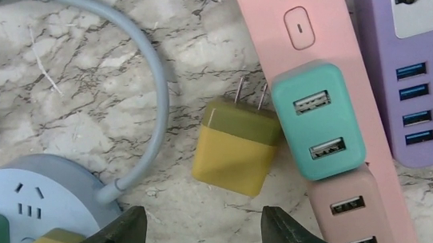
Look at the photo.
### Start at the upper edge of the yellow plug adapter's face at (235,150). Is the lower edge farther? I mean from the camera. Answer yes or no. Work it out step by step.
Normal (right, down, forward): x=-0.14, y=0.20, z=-0.97
Result: yes

